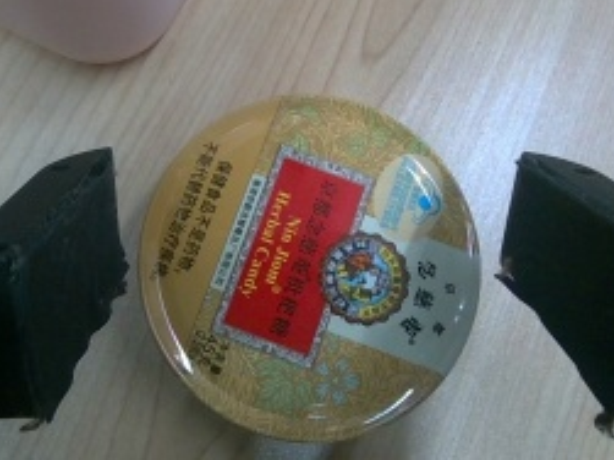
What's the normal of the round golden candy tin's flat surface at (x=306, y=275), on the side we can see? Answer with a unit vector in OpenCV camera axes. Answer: [0.06, -0.13, -0.99]
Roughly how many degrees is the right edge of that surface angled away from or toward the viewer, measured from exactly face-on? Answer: away from the viewer by 4°
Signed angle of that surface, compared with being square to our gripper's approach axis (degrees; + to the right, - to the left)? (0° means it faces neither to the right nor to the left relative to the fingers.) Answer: -1
